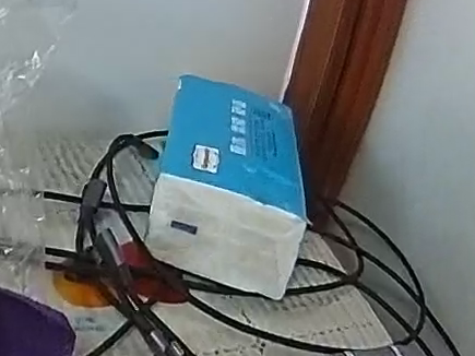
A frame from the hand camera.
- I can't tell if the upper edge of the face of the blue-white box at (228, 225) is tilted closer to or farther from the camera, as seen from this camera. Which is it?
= closer
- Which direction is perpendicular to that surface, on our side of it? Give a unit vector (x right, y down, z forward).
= x=-0.02, y=0.42, z=-0.91
